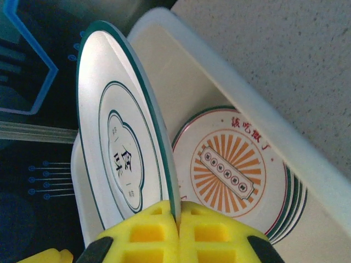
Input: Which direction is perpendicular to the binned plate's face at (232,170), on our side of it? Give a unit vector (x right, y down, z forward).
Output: [-0.74, -0.06, -0.67]
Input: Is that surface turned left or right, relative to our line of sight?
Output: Left
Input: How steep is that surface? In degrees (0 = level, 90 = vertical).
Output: 5°
